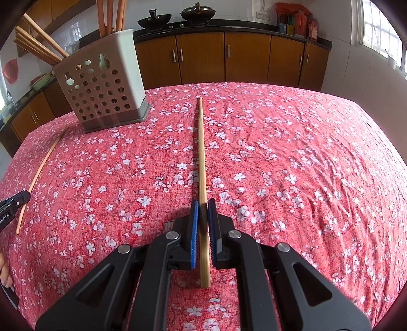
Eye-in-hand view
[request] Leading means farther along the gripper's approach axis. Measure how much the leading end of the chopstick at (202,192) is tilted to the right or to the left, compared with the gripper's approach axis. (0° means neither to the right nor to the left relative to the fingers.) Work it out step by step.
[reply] Ends: upper (200,96); lower (205,287)
Axis, lower to upper (right, down, forward): x=-0.02, y=-0.76, z=0.65
Fingers: x=0.00, y=-0.26, z=0.97
Result: Left by 2°
